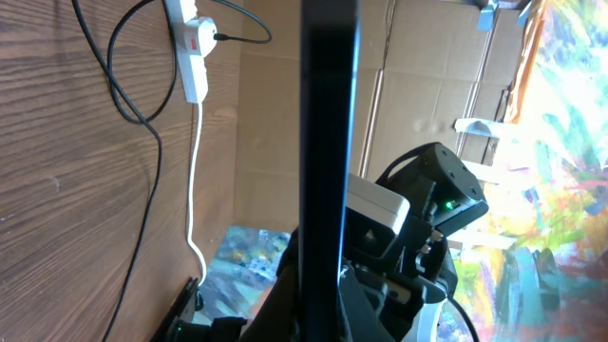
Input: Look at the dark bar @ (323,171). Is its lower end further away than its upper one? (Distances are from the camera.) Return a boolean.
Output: True
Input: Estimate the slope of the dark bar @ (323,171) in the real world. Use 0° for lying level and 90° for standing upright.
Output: 6 degrees.
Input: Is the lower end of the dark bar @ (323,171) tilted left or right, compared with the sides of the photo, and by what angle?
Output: 1 degree left.
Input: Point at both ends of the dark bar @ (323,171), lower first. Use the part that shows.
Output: (319,341) and (327,0)
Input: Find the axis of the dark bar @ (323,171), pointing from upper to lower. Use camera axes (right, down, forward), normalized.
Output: x=0.00, y=0.93, z=0.36
